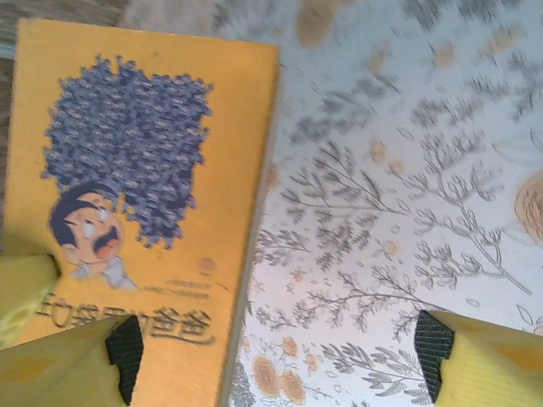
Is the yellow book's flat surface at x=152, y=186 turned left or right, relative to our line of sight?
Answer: left
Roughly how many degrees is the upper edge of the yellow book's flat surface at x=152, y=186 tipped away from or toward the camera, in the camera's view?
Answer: 0 degrees
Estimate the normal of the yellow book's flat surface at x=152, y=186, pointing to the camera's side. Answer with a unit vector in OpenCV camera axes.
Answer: [-0.20, 0.04, -0.98]
